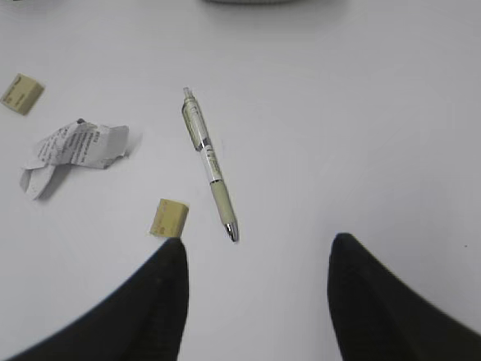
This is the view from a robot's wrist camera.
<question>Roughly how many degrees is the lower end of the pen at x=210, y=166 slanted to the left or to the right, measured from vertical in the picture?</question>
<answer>right by 20 degrees</answer>
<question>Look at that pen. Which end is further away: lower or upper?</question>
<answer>upper</answer>
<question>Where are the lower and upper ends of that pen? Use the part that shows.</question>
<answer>x=237, y=241 and x=182, y=88</answer>
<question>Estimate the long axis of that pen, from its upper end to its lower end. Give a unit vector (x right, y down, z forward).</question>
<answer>(0.34, 0.91, -0.25)</answer>
